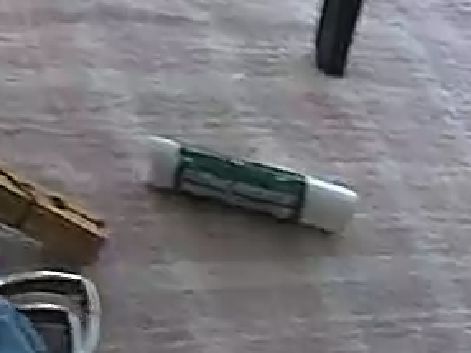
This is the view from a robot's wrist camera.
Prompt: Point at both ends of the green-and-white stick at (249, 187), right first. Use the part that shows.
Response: (355, 217) and (142, 159)

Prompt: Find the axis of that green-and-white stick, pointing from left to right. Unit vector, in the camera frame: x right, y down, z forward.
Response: x=0.93, y=0.24, z=0.29

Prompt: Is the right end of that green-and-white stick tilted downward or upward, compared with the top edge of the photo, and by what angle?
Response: downward by 15°

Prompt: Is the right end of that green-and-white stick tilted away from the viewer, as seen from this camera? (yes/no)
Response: yes

